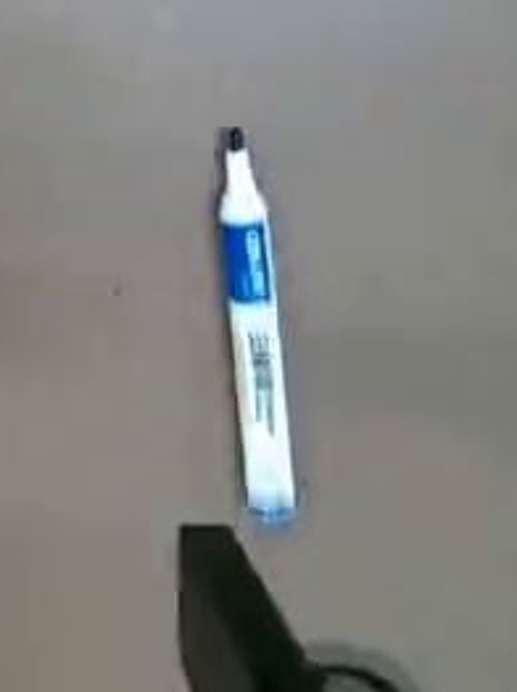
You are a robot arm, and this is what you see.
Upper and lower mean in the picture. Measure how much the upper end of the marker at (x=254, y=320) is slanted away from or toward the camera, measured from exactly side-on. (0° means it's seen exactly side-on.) 17 deg toward the camera
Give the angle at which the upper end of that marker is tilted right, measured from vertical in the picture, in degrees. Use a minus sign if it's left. -6
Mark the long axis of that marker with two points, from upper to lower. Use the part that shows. (x=234, y=127) and (x=274, y=524)
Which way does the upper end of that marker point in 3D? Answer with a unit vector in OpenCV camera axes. x=-0.07, y=-0.95, z=-0.30
